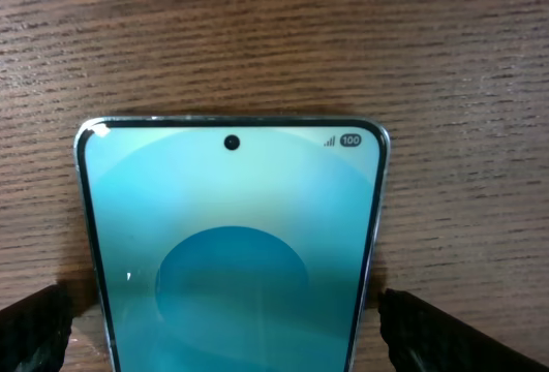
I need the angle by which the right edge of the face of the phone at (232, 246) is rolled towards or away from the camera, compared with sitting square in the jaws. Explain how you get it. Normal (right, down, forward): x=0.15, y=0.34, z=-0.93
Line between the fingertips: x=0.99, y=0.01, z=0.12
Result: Away from the camera by 2 degrees.
